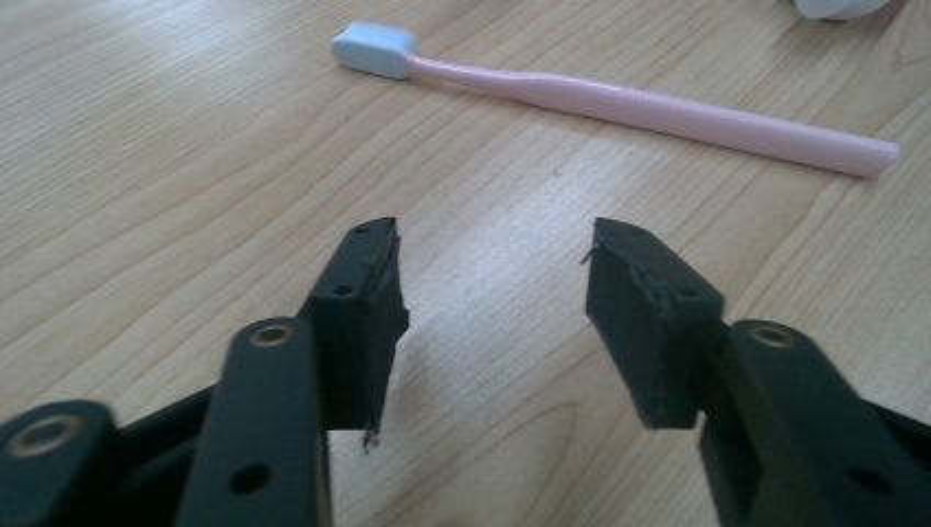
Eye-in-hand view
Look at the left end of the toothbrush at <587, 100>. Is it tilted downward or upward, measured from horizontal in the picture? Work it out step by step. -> Ends: left <332, 47>; right <893, 164>
Result: up
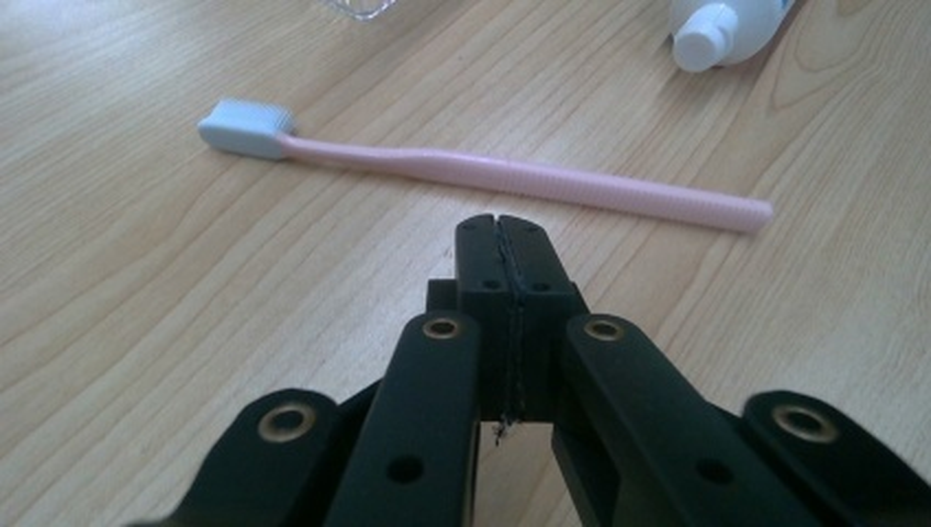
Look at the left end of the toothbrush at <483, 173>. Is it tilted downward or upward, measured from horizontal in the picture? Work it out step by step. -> Ends: left <198, 128>; right <770, 219>
Result: up
